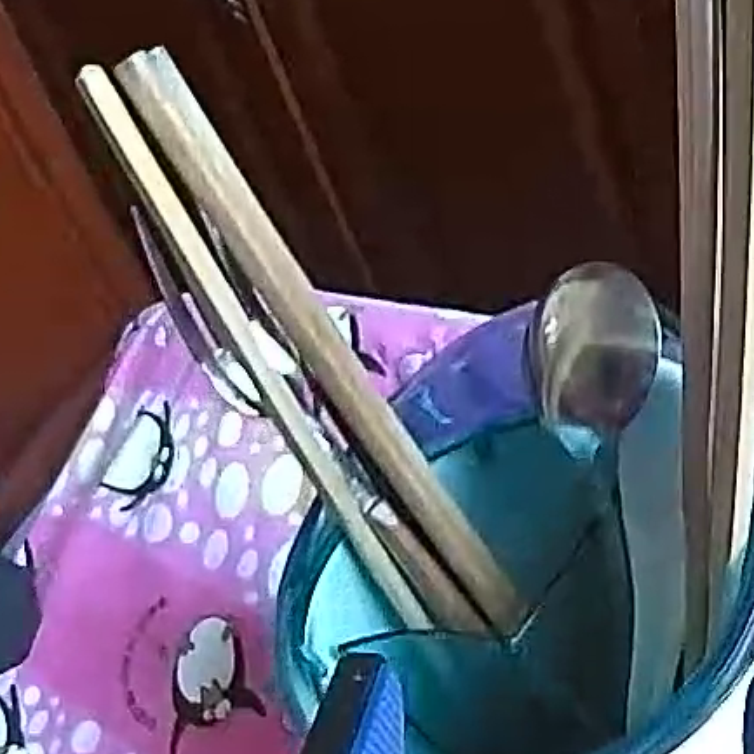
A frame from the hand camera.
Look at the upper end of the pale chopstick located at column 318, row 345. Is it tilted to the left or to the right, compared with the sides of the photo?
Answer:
to the left
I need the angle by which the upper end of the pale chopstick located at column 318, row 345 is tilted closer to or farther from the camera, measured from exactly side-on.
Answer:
closer to the camera by 14°
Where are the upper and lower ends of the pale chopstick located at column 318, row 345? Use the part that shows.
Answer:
column 136, row 53 and column 511, row 632
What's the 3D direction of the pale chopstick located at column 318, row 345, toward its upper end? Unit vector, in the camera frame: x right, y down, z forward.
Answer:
[-0.52, -0.81, -0.28]
